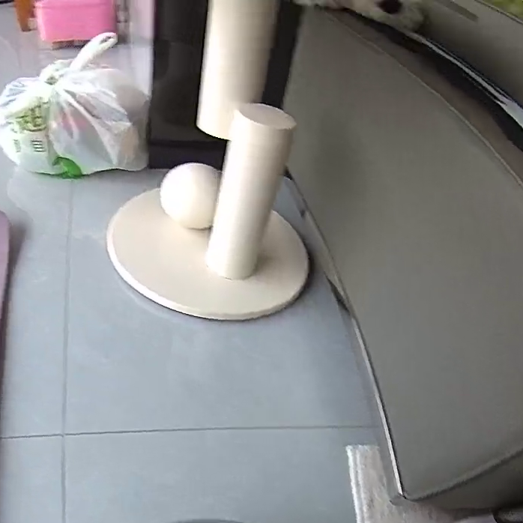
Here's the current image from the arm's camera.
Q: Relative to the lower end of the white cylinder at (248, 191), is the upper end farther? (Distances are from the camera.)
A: no
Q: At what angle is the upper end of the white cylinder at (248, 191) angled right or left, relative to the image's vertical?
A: 14° right
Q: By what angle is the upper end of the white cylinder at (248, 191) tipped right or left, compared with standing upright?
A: 0°
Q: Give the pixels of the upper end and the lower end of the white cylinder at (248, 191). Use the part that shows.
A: (269, 106) and (226, 277)
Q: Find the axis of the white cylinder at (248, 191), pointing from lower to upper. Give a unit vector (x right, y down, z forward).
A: (0.25, -0.69, -0.68)
